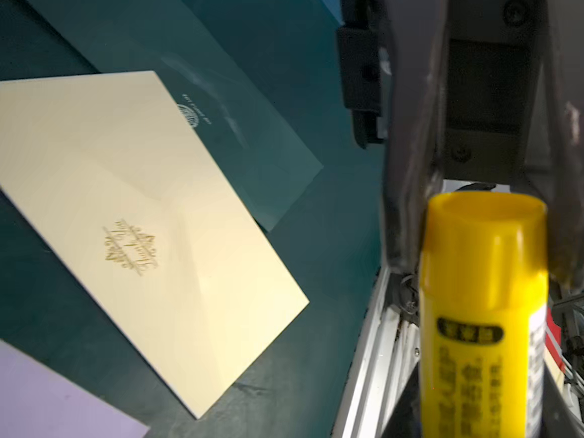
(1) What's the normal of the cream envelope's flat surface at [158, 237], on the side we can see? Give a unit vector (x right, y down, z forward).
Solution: x=0.58, y=-0.31, z=-0.75
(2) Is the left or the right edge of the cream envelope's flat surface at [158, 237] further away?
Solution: right
